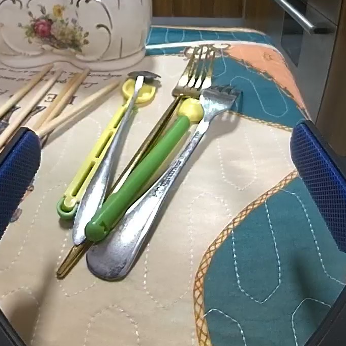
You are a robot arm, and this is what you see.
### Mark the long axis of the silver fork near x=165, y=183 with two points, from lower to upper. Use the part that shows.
x=99, y=277 and x=226, y=83

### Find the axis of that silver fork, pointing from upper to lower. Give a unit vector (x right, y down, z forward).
x=-0.40, y=0.65, z=-0.65

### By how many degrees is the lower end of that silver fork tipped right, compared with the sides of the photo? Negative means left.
-33

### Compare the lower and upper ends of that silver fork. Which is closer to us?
lower

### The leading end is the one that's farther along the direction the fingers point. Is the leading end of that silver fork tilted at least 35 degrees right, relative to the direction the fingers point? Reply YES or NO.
NO

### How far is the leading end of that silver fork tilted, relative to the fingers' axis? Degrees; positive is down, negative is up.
-6

